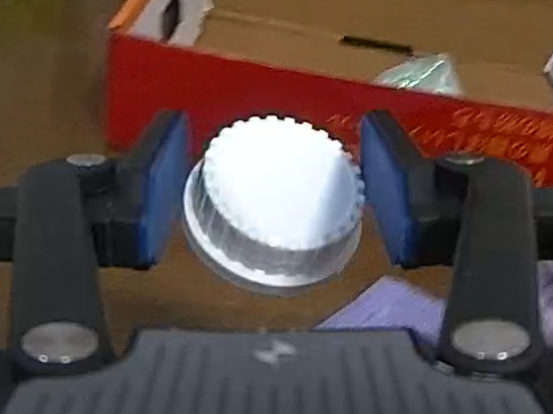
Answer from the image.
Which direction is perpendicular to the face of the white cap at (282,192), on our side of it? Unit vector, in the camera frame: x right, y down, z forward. x=0.11, y=-0.38, z=-0.92
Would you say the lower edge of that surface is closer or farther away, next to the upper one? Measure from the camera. closer
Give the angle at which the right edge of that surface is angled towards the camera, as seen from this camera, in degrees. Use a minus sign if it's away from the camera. -7
